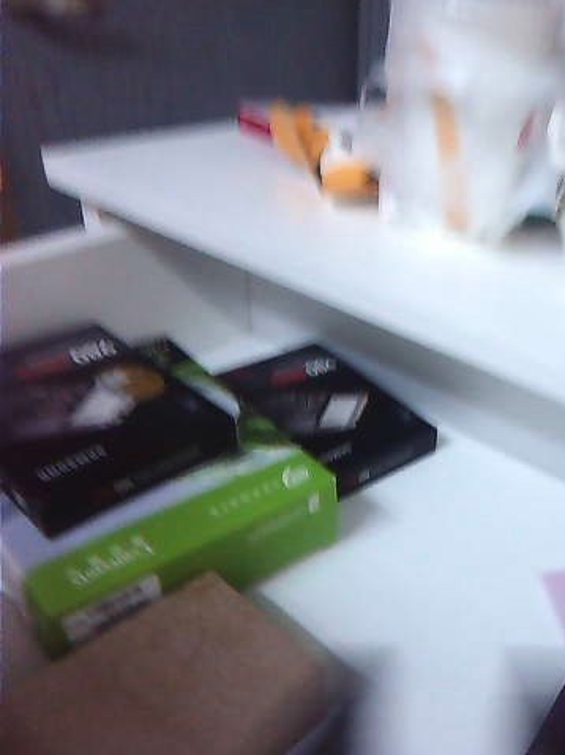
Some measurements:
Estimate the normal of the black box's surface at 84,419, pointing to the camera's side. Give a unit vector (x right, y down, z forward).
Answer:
(-0.05, -0.83, -0.56)
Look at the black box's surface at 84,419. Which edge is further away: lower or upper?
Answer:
upper
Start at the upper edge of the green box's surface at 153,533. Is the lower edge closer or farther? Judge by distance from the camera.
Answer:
closer
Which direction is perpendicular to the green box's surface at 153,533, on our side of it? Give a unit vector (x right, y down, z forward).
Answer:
(-0.03, -0.82, -0.58)
